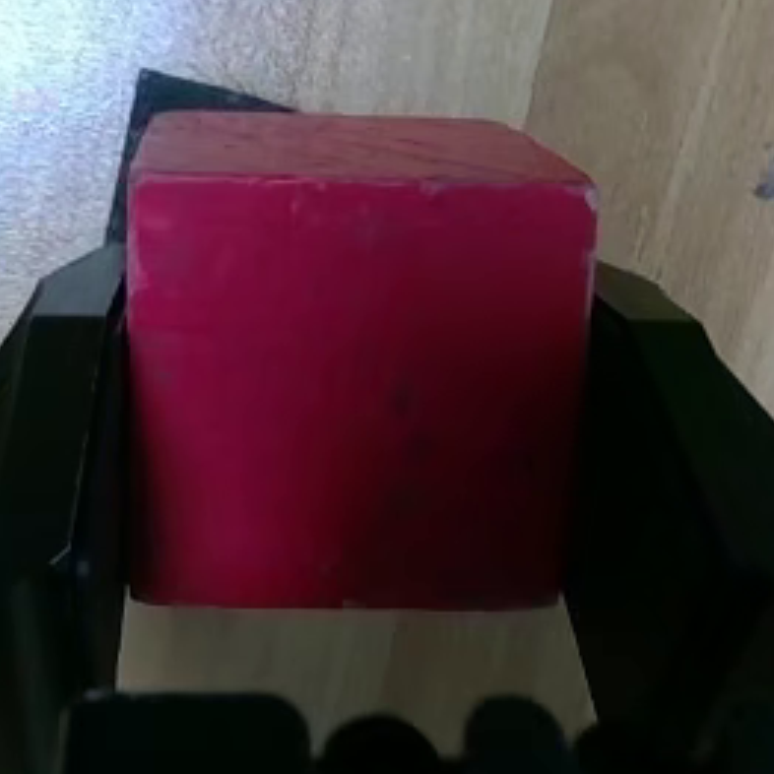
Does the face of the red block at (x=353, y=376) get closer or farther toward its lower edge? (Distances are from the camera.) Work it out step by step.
Normal (right, down, forward): x=0.10, y=0.33, z=-0.94
Result: farther
